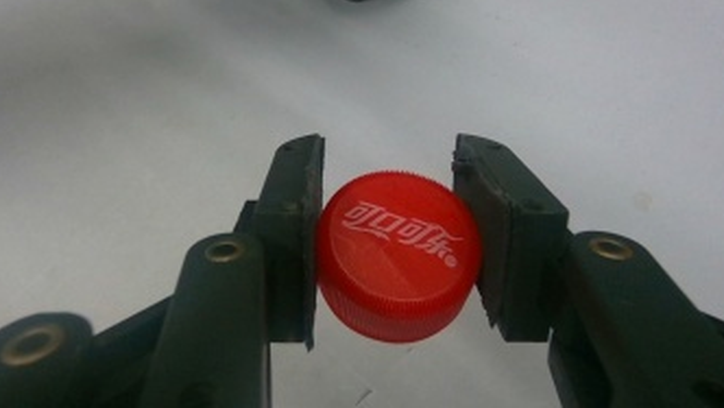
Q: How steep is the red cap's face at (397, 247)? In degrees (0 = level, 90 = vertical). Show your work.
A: Normal (right, down, forward): (0.08, -0.50, -0.86)
Up: (-0.12, -0.41, -0.91)
Result: 13°
